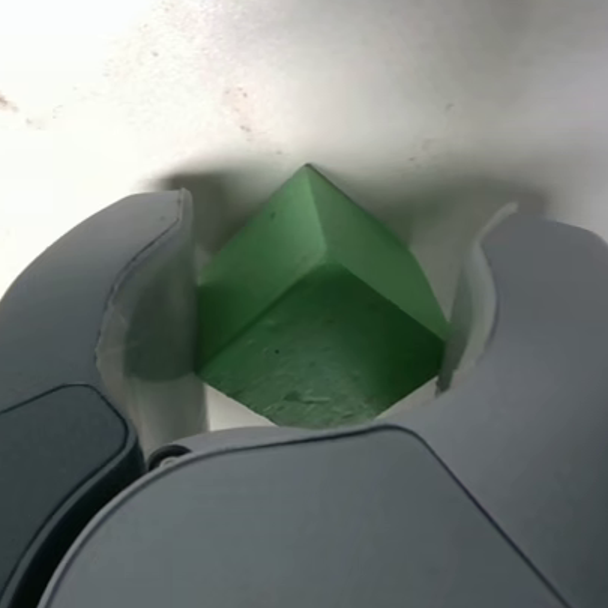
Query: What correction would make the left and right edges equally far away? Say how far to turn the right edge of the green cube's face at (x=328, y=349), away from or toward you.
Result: Turn it toward me by 6 deg.
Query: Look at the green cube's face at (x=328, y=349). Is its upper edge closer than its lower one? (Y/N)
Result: Y
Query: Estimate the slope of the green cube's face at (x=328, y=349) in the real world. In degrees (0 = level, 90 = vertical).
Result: 2 deg.
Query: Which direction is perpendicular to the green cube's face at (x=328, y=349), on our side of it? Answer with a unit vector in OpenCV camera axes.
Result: (0.05, 0.58, -0.81)
